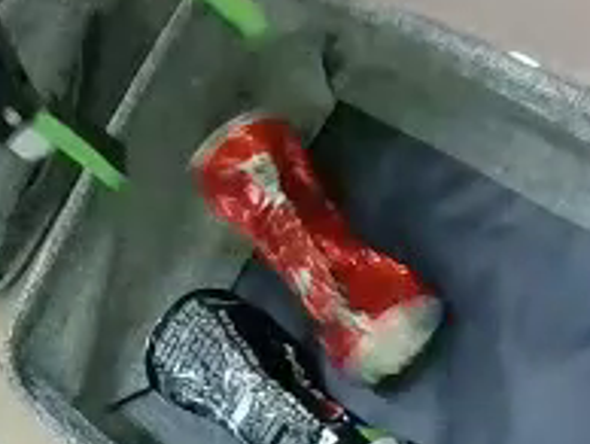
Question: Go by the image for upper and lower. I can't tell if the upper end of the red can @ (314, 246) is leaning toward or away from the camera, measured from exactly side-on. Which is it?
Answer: Away

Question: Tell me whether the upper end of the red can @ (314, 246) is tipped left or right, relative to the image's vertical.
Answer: Left

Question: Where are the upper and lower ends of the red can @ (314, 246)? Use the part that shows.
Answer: (219, 127) and (407, 366)

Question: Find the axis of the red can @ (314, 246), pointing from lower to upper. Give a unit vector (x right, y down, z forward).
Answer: (-0.54, -0.69, 0.48)

